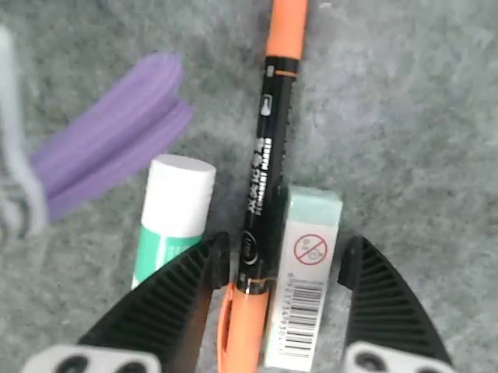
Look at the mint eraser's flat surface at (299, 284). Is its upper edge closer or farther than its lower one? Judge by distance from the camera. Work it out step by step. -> Normal (right, down, forward): x=-0.07, y=0.21, z=-0.97
Result: closer
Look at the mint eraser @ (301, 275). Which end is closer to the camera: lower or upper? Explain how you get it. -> Ends: upper (315, 188); lower (285, 372)
Axis, lower to upper (right, down, forward): x=0.12, y=-0.97, z=-0.22
Result: upper
